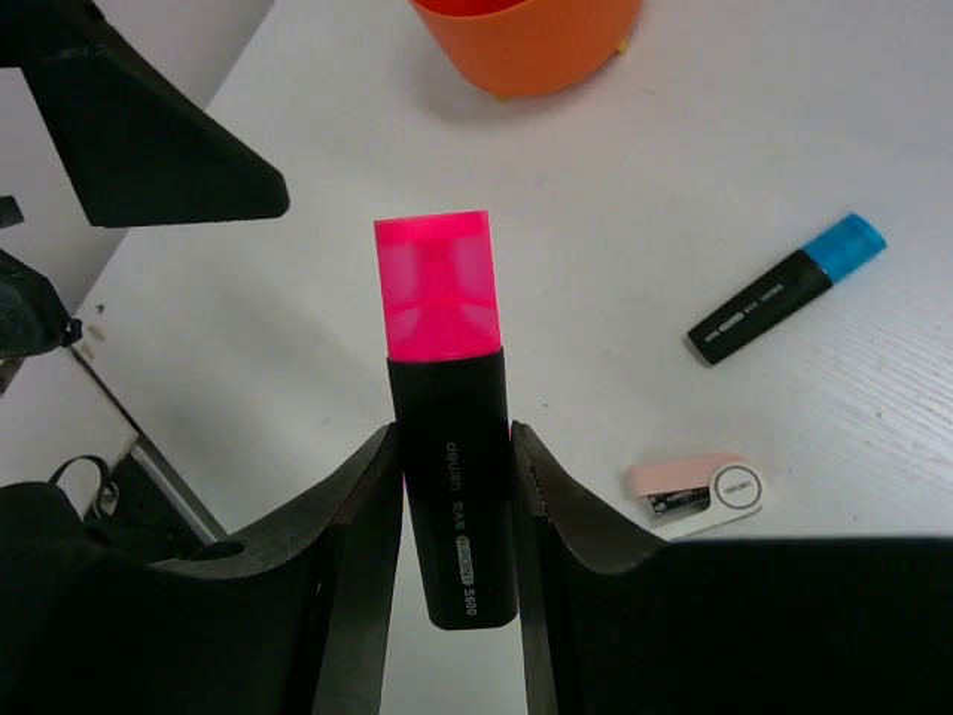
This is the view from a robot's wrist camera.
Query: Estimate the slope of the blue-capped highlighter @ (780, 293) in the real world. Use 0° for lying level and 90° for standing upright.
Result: 2 deg.
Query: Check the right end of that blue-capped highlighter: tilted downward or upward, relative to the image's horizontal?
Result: Up.
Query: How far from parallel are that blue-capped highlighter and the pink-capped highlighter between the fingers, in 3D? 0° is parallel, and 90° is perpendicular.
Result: 57 deg.
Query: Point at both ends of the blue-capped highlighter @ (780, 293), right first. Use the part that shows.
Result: (874, 228) and (697, 349)
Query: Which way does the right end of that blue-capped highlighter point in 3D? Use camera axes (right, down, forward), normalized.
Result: [0.78, -0.58, -0.24]
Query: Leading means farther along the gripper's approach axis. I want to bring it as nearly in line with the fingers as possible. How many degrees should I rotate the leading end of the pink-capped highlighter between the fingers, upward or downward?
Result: Turn it 52 deg down.
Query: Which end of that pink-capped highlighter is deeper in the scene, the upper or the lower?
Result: Lower.
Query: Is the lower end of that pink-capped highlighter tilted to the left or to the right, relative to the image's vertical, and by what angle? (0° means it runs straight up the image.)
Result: 6 deg right.
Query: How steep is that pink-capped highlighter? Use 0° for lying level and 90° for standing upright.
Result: 26 deg.
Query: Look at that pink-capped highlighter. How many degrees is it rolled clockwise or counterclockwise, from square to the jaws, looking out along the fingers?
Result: 6 deg CCW.
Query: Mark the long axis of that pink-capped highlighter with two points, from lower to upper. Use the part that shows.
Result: (474, 629) and (428, 215)
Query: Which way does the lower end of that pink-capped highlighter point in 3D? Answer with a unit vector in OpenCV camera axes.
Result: [0.10, 0.98, 0.20]
